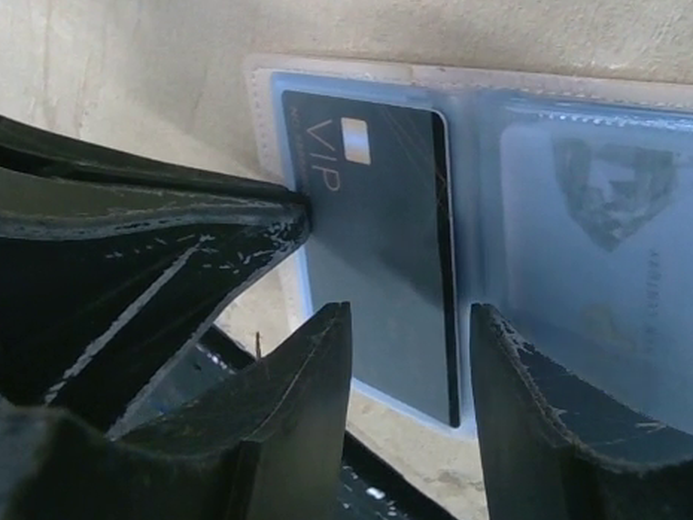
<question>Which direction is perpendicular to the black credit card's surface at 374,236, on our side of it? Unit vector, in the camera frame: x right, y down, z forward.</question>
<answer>[-0.67, 0.41, -0.62]</answer>
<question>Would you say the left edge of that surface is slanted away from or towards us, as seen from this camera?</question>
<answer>away</answer>
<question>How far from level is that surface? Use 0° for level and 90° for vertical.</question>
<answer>2 degrees</answer>
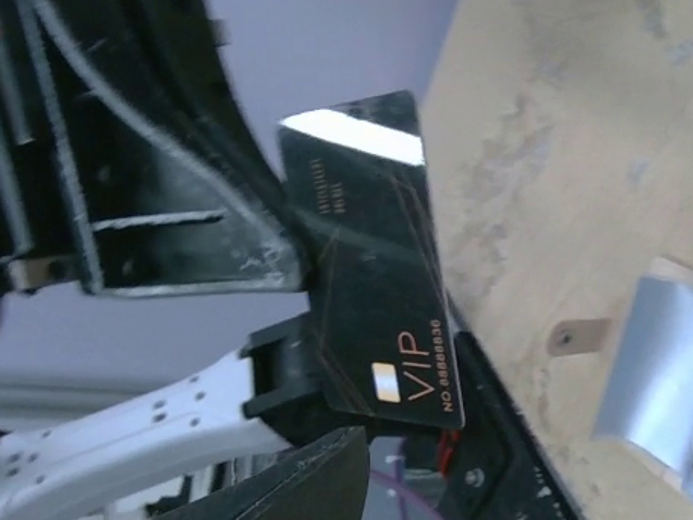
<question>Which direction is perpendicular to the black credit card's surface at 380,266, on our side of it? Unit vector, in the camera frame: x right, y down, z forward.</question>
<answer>[-0.68, 0.17, -0.71]</answer>
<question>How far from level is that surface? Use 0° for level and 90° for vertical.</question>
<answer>33 degrees</answer>
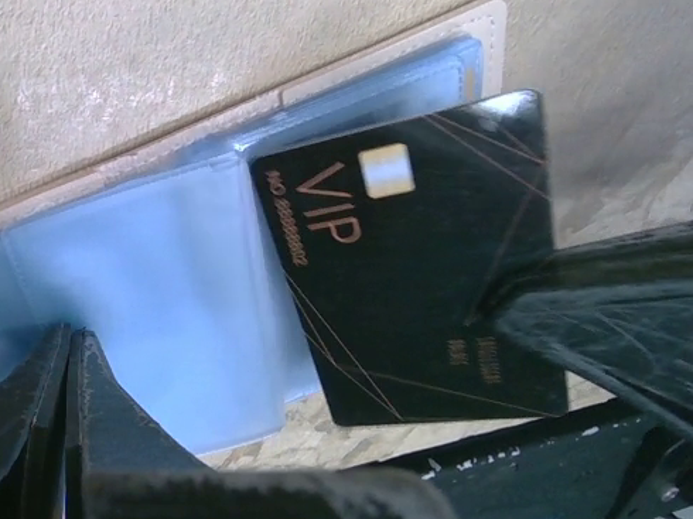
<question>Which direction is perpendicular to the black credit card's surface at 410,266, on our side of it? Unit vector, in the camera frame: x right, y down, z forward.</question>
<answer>[-0.01, 0.51, -0.86]</answer>
